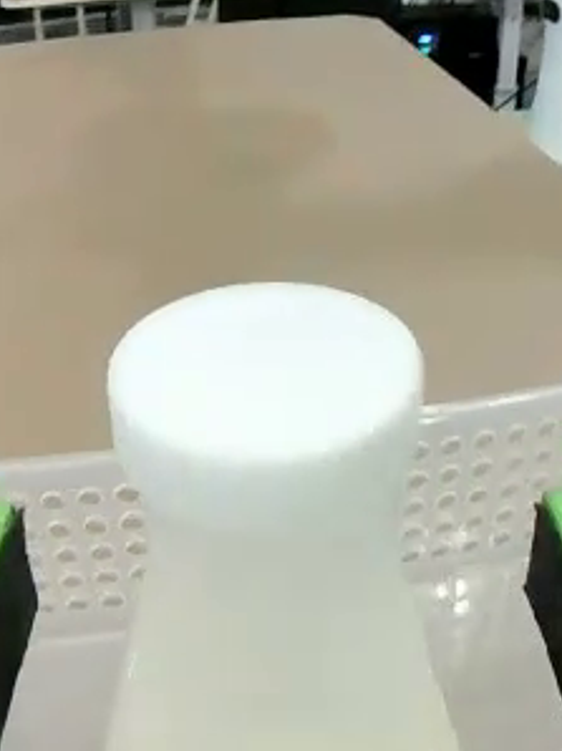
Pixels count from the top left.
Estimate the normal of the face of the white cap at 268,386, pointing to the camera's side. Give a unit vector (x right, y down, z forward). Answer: (-0.03, -0.79, -0.61)
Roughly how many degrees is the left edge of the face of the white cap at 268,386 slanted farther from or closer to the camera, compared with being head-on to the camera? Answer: Farther from the camera by 4°
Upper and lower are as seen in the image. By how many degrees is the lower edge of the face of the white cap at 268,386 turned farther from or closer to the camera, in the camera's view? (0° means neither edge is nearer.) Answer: Closer to the camera by 52°
